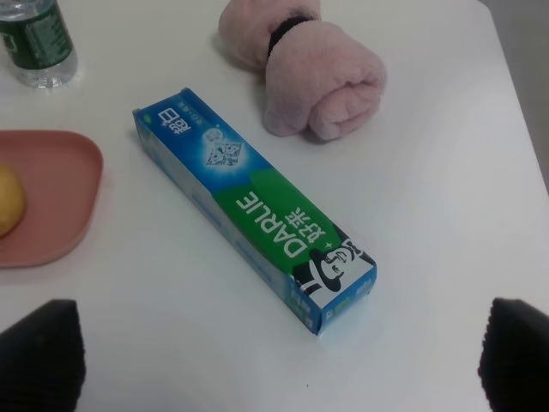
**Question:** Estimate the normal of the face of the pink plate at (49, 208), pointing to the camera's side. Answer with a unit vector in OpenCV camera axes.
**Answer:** x=0.04, y=-0.57, z=-0.82

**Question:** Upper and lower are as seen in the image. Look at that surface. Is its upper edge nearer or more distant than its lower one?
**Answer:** More distant

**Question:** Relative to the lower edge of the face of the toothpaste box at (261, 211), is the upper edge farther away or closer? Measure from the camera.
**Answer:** Farther away

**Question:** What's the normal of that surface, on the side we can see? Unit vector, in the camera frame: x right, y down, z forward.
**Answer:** x=0.04, y=-0.58, z=-0.82

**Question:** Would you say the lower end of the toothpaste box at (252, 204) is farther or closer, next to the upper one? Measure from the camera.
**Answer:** Closer

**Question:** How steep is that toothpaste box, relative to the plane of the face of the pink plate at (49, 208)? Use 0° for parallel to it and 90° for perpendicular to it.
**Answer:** 0 degrees

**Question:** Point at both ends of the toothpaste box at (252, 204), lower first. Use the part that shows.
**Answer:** (354, 308) and (148, 97)

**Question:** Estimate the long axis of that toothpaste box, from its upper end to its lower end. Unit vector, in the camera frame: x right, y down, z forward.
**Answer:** x=0.64, y=0.64, z=-0.42

